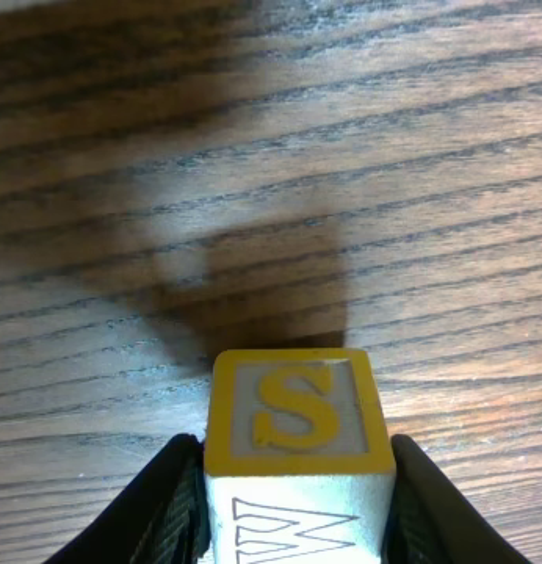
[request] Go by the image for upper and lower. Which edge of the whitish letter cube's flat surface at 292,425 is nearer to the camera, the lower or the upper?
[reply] lower
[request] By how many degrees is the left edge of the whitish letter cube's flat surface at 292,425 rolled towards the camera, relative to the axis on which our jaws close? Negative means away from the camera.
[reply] 0
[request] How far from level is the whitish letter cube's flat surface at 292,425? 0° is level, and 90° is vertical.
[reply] 88 degrees
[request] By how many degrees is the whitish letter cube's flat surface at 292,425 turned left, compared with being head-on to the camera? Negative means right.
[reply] -2
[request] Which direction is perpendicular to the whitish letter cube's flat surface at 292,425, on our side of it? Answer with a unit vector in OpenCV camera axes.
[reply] (0.00, -0.81, -0.59)
